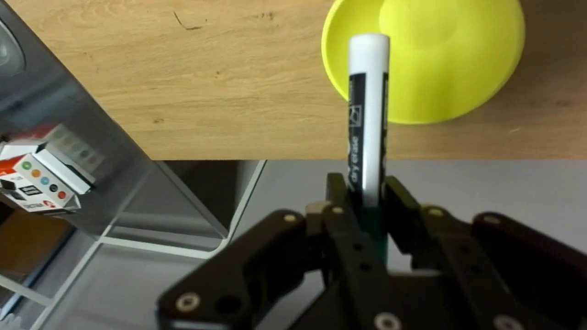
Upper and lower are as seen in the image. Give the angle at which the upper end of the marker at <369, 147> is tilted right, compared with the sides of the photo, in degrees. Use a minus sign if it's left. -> -1
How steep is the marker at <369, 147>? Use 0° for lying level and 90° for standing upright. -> 42 deg.
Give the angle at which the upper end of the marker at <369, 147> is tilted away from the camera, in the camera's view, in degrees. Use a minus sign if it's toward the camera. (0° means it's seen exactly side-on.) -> -5
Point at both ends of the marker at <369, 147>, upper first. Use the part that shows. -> <366, 33> and <371, 258>
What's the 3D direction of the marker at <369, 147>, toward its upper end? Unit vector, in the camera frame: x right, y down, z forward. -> x=-0.05, y=-0.99, z=-0.12
